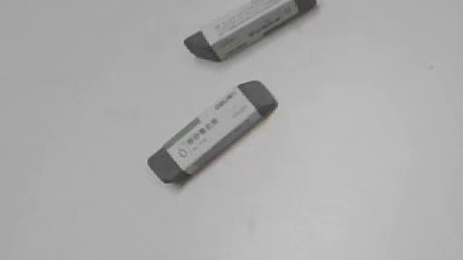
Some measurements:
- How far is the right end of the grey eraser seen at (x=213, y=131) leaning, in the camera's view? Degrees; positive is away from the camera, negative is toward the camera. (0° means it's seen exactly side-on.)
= -1
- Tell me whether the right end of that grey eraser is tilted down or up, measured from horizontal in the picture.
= up
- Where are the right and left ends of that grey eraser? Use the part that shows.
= (x=266, y=87) and (x=158, y=176)
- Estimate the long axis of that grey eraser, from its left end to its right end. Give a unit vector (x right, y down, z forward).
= (0.77, -0.64, 0.00)
